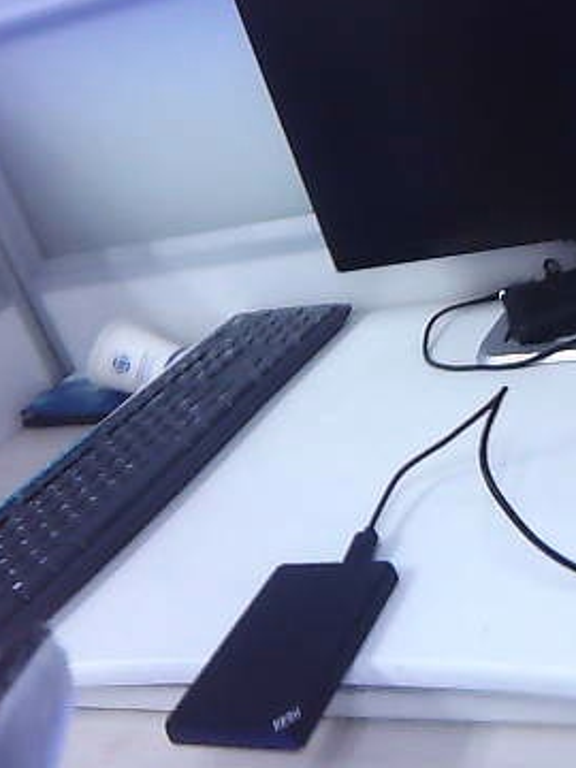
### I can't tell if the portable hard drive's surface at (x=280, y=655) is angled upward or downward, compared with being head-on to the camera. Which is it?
Up.

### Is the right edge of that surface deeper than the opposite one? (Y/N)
N

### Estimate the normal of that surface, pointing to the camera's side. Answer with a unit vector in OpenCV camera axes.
[-0.36, -0.85, -0.39]

